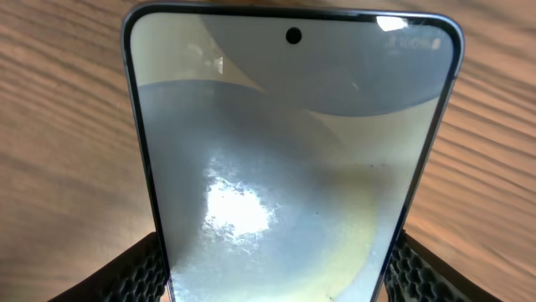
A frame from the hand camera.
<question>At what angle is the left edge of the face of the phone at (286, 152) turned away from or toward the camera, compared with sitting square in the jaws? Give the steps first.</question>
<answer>Normal (right, down, forward): [-0.03, 0.45, -0.89]
Line between the fingertips: [1.00, 0.01, 0.00]
Result: away by 1 degree</answer>
